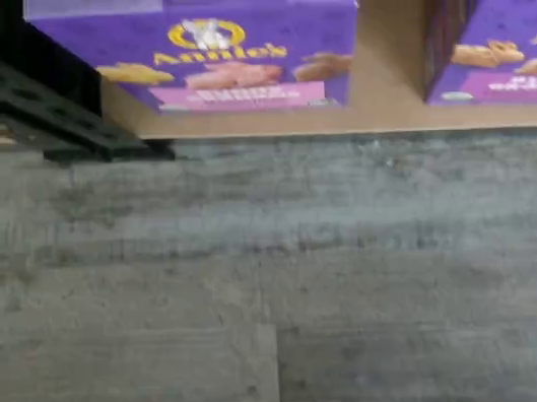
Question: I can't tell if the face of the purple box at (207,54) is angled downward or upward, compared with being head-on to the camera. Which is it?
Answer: downward

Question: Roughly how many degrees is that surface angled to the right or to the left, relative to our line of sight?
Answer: 6° to the right

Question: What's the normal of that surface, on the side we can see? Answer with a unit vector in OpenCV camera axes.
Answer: (0.05, 1.00, -0.08)

